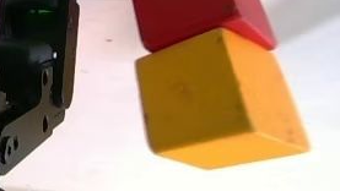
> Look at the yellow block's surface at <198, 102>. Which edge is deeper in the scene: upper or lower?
upper
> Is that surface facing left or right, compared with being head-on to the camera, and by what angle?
left by 31 deg
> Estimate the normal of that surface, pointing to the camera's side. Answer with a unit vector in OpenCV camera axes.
x=-0.55, y=-0.15, z=-0.82
